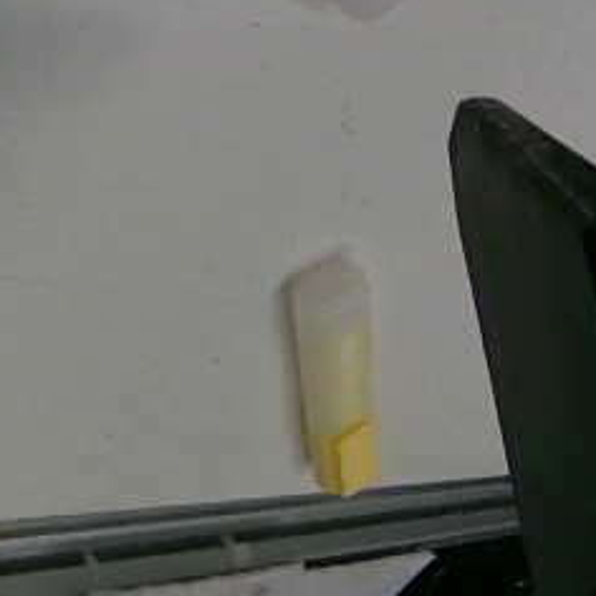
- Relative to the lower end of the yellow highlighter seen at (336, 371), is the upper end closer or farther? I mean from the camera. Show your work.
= Ends: upper (324, 257); lower (349, 493)
Axis, lower to upper (right, down, forward): (-0.08, -0.62, -0.78)
Result: Closer.
